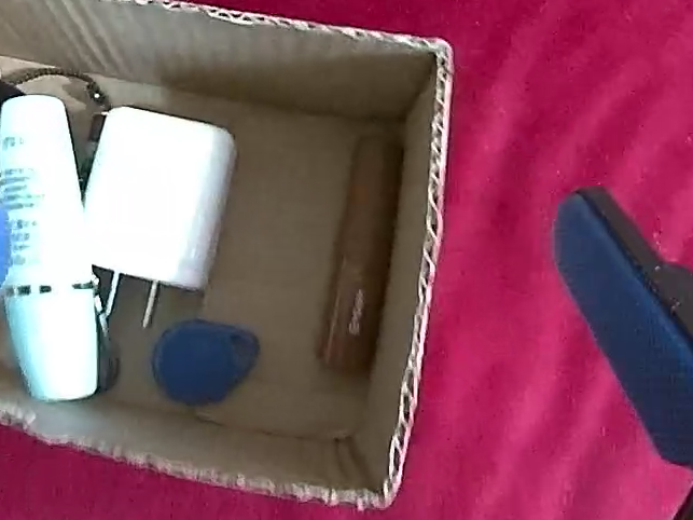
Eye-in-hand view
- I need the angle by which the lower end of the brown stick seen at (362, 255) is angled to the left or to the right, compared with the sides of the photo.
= Left by 8°.
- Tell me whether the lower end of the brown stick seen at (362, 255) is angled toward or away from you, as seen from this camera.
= Toward.
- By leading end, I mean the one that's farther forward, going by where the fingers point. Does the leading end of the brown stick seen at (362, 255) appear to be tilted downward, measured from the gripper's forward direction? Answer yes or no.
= No.
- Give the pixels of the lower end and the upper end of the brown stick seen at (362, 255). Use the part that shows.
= (343, 379) and (379, 130)
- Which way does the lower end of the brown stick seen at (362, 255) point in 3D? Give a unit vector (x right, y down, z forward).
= x=-0.14, y=0.97, z=-0.22
